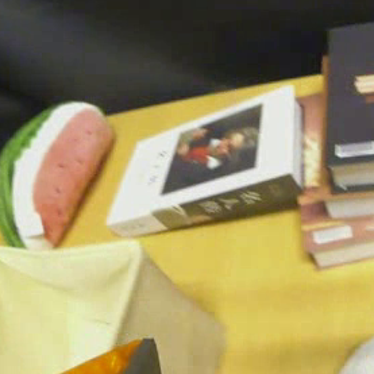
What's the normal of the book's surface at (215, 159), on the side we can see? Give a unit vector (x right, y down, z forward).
[-0.56, -0.63, -0.54]
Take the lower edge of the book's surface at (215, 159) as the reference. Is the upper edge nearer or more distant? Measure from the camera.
more distant
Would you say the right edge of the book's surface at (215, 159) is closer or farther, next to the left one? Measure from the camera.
closer
